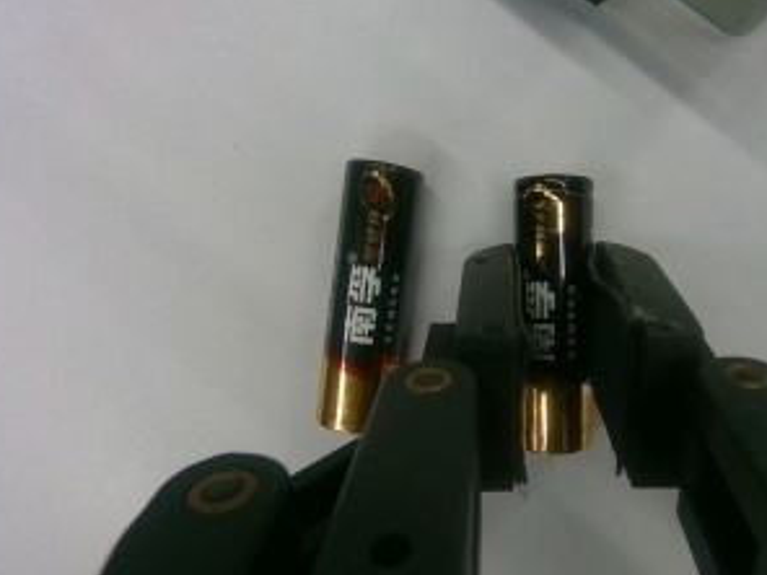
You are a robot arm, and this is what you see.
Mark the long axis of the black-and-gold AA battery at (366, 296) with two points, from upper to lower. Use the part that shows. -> (387, 163) and (346, 431)
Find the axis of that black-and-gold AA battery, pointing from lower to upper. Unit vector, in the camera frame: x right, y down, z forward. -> (0.15, -0.98, -0.13)
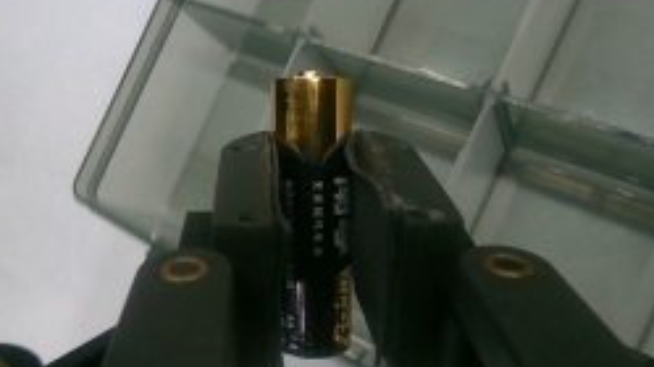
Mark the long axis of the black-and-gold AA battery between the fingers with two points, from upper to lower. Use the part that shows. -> (311, 71) and (324, 355)
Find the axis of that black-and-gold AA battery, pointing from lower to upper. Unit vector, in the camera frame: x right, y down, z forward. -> (-0.04, -0.99, -0.13)
